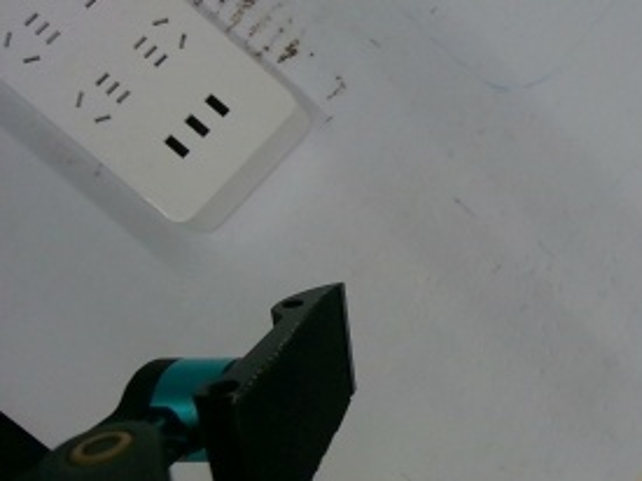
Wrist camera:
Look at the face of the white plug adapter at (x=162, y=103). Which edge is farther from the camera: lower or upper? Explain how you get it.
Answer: Normal (right, down, forward): [-0.21, -0.12, -0.97]
Result: the upper edge
